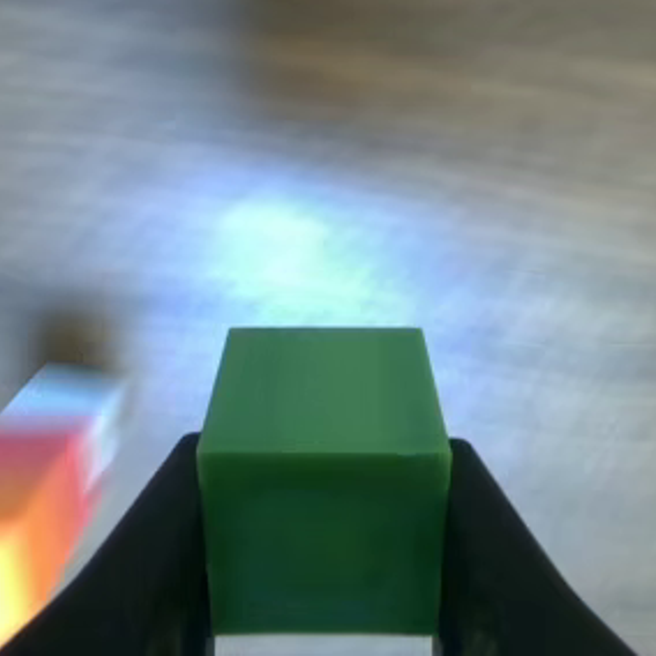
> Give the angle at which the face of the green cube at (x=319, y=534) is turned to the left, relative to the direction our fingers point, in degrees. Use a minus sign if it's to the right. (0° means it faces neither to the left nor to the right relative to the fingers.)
1
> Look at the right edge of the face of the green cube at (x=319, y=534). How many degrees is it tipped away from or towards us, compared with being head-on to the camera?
towards by 2°
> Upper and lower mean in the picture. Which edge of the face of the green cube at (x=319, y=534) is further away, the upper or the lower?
lower
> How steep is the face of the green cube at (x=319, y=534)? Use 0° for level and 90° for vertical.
1°
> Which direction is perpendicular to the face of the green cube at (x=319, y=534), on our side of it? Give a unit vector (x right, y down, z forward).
[-0.02, 0.40, -0.92]
